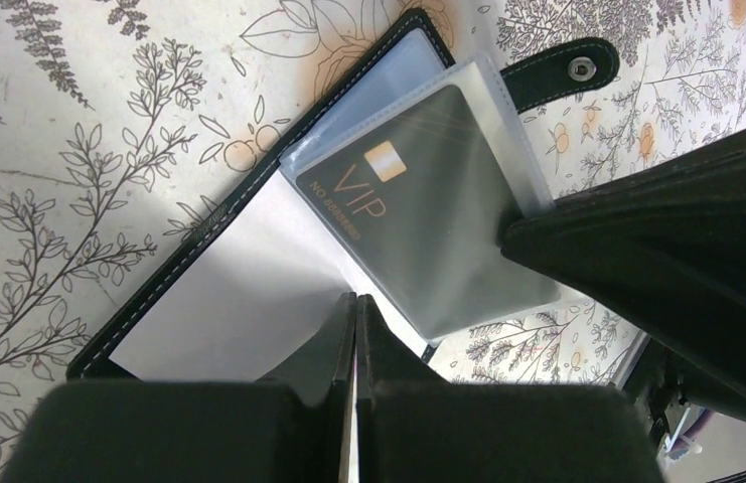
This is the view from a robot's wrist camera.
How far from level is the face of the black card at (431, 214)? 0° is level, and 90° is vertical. 51°.
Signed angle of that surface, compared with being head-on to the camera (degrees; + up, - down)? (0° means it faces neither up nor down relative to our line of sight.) -34
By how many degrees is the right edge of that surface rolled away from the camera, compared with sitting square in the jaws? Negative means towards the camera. -7
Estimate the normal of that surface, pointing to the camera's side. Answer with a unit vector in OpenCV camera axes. x=-0.11, y=0.61, z=-0.78
